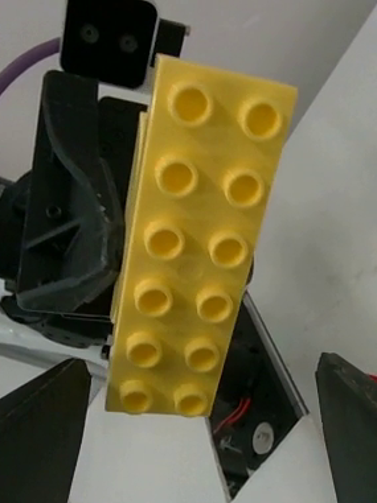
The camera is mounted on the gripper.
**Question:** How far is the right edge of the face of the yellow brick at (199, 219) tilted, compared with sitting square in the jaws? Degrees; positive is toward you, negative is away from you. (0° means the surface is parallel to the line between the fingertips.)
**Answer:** -7

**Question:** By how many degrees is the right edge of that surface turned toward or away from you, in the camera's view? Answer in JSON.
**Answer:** {"direction": "away", "degrees": 5}

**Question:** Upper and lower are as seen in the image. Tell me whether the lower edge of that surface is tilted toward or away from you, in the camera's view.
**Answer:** away

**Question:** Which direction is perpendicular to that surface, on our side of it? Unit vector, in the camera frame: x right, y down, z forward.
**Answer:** [0.06, 0.39, -0.92]

